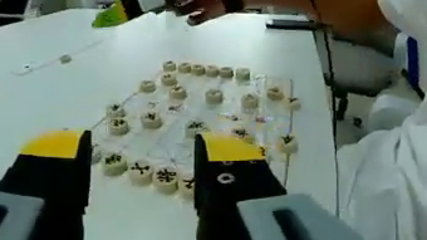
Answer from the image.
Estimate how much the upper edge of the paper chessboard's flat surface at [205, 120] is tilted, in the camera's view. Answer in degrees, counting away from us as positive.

56

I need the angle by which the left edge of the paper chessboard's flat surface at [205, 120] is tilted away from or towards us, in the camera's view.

2 deg towards.

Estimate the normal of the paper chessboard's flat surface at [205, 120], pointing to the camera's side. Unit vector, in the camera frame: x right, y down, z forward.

(0.03, -0.83, -0.55)

